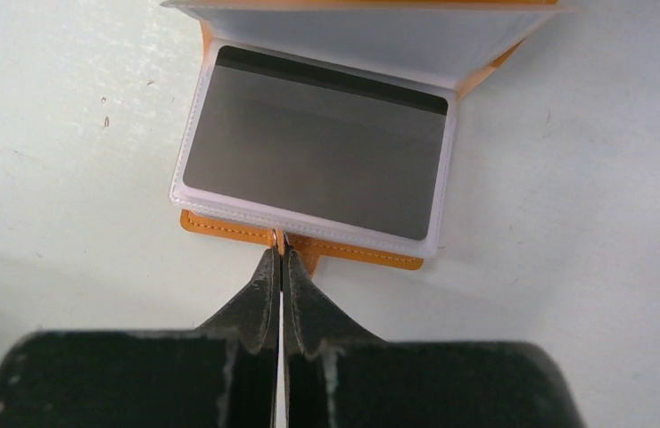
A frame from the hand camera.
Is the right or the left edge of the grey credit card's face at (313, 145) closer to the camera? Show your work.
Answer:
Normal (right, down, forward): x=0.19, y=-0.01, z=-0.98
Result: the left edge
